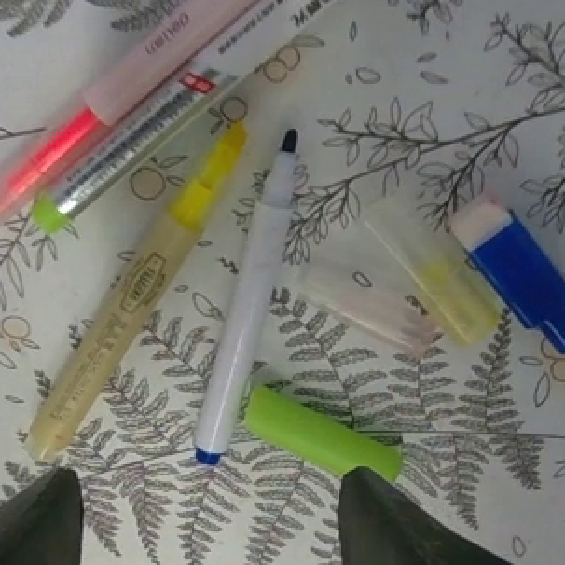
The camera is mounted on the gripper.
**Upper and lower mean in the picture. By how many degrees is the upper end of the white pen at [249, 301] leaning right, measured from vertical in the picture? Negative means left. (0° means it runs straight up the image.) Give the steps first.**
Ends: upper [293, 131]; lower [207, 464]
Result: 15

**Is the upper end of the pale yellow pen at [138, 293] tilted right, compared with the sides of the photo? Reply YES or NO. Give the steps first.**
Ends: upper [246, 127]; lower [32, 457]
Result: YES

